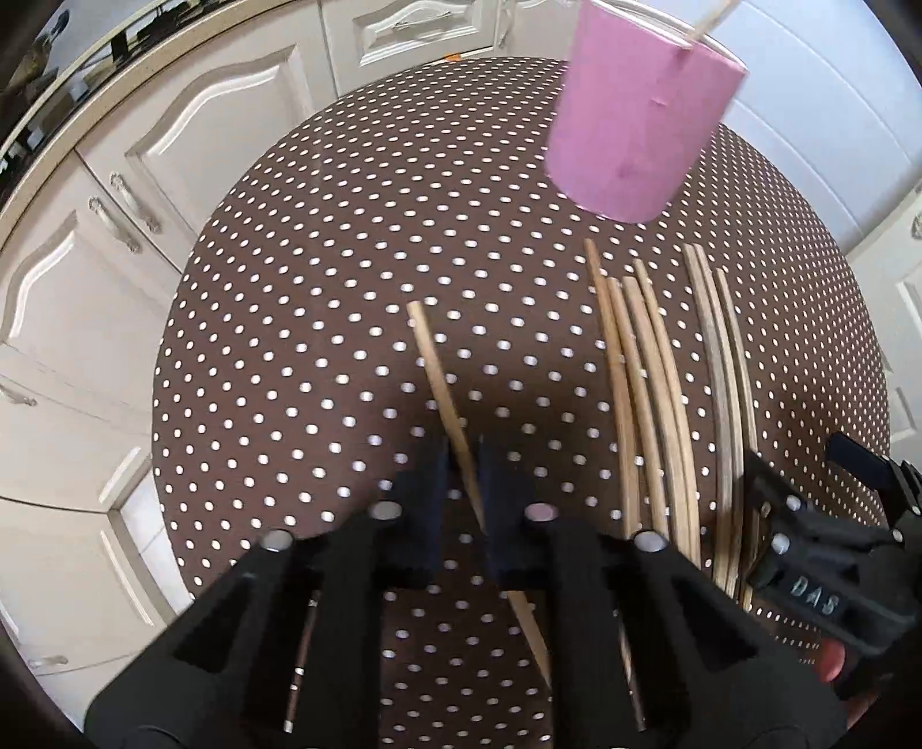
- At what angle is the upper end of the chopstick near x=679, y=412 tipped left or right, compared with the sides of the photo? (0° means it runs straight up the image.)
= 11° left
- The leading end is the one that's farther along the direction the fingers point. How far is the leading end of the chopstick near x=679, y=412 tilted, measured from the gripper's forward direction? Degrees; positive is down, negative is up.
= -54
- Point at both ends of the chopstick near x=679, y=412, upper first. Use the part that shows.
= x=636, y=259 and x=695, y=568
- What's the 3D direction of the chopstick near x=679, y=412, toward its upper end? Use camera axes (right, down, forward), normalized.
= [-0.07, -0.95, 0.31]
